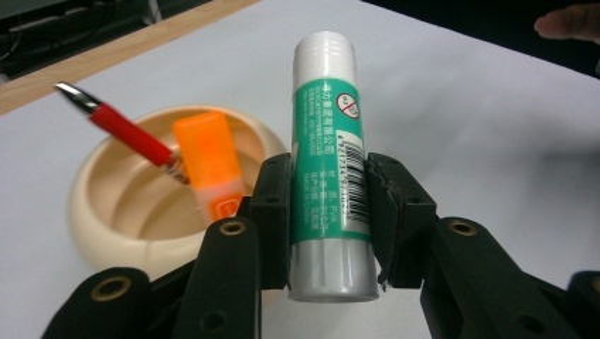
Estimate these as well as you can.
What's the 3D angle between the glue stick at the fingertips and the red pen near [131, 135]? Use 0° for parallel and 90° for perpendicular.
78 deg
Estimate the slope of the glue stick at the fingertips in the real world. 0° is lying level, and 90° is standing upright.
12 deg
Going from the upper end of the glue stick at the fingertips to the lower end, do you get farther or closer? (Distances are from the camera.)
closer
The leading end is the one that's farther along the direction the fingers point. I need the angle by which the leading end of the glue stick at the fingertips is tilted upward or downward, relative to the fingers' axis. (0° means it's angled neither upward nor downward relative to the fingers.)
upward by 45 deg
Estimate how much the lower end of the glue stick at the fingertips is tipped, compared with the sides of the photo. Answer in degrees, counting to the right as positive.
3
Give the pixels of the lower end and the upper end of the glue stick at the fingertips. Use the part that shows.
[337, 301] and [322, 31]
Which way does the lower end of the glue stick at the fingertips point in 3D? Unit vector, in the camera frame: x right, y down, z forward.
(0.00, 0.89, -0.46)
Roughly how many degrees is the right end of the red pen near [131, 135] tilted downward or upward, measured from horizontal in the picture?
downward by 35 deg
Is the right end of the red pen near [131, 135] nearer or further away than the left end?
further away
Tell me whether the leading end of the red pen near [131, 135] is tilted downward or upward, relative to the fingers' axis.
downward
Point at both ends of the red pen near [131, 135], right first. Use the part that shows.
[192, 177] and [57, 84]
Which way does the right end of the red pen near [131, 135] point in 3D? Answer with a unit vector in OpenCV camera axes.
(0.56, 0.55, 0.61)
